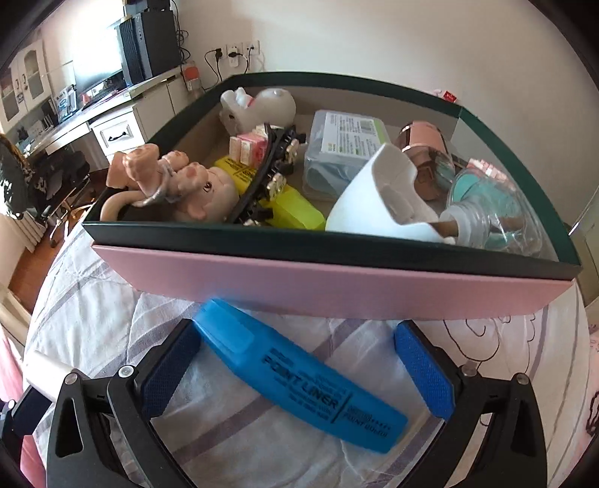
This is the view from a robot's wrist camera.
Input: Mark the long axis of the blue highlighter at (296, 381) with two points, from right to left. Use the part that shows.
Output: (401, 438) and (200, 307)
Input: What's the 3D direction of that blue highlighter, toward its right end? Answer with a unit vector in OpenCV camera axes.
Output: (0.82, 0.52, -0.24)
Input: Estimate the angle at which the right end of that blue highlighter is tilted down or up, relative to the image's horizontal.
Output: down by 33 degrees
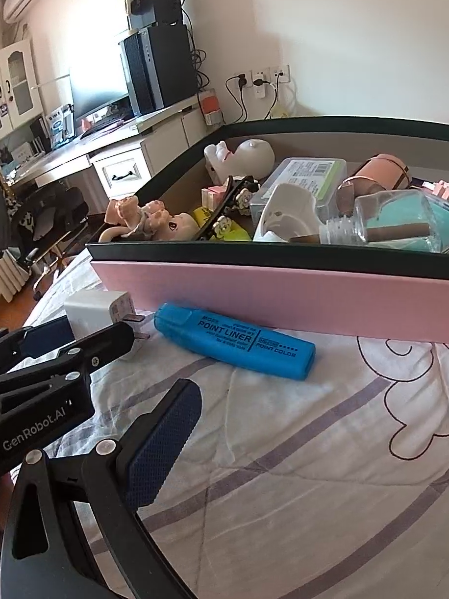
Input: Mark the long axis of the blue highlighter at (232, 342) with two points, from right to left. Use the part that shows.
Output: (312, 364) and (154, 316)
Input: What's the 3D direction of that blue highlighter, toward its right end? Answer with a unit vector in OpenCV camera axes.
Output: (0.84, 0.20, -0.50)
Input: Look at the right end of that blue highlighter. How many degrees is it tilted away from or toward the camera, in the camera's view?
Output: toward the camera by 29 degrees
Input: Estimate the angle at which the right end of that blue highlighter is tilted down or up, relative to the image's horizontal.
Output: down by 17 degrees
